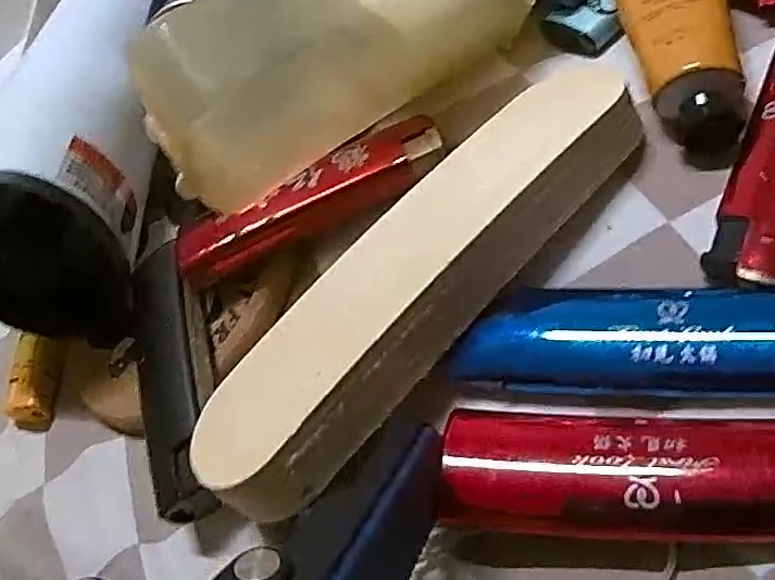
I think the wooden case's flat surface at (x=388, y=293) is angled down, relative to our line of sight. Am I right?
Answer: no
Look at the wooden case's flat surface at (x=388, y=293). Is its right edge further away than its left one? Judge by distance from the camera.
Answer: no
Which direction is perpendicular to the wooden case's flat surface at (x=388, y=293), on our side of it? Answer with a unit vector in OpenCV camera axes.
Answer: (-0.49, -0.64, -0.59)
